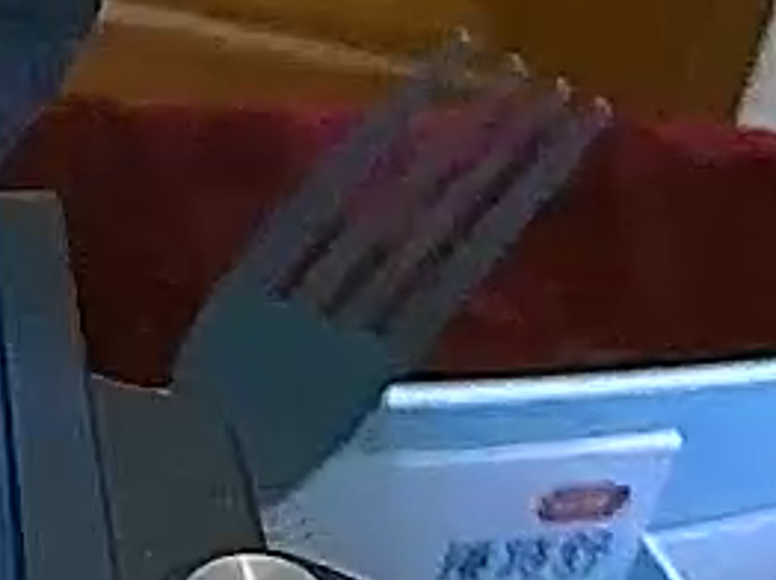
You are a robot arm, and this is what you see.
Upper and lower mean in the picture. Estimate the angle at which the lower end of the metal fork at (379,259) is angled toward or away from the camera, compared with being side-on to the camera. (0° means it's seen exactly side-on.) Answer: Away by 20°.
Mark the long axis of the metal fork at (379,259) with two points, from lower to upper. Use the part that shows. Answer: (202,454) and (550,58)
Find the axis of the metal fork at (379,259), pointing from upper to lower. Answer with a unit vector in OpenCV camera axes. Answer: x=-0.62, y=0.70, z=0.34
